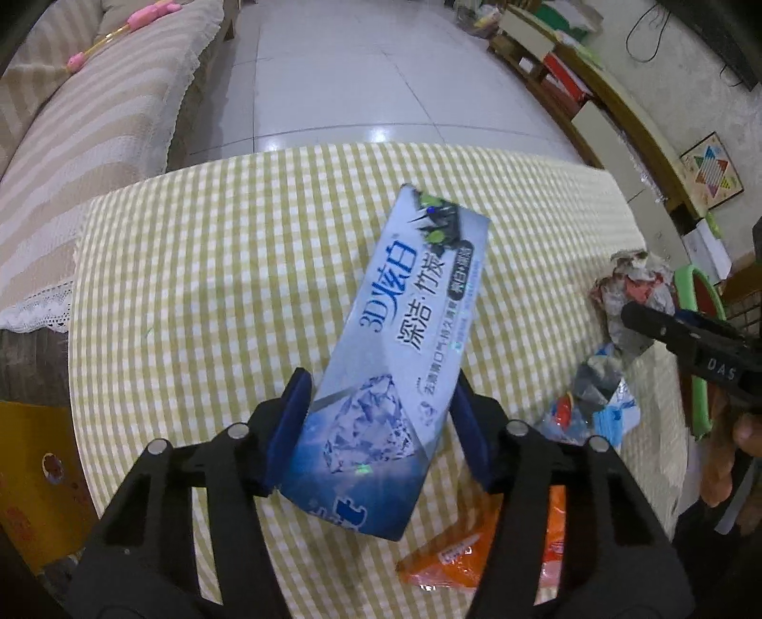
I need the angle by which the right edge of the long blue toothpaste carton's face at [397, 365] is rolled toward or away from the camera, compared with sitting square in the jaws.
Away from the camera by 6°.

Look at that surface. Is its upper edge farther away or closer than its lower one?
Farther away.

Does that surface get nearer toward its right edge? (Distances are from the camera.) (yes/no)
No.

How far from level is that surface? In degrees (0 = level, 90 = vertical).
5°.

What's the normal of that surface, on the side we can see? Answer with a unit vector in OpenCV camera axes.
x=0.12, y=-0.33, z=-0.94

